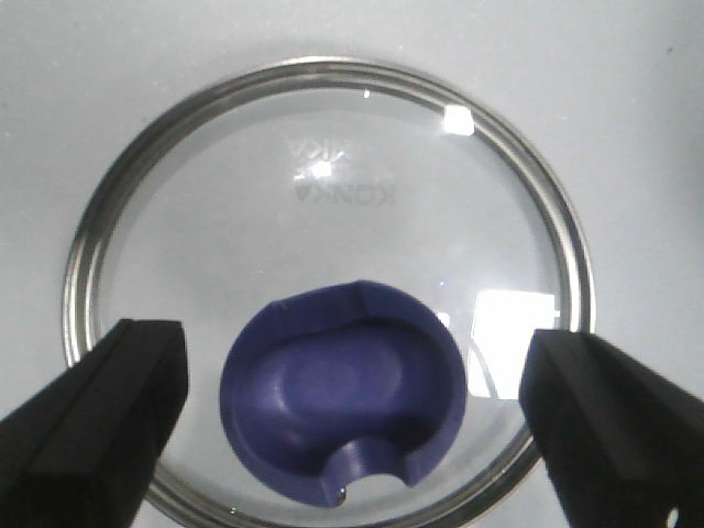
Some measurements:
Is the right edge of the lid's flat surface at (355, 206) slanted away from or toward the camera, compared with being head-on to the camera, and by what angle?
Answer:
4 degrees away from the camera.
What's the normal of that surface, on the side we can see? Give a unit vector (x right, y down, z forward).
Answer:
(0.06, 0.22, -0.97)
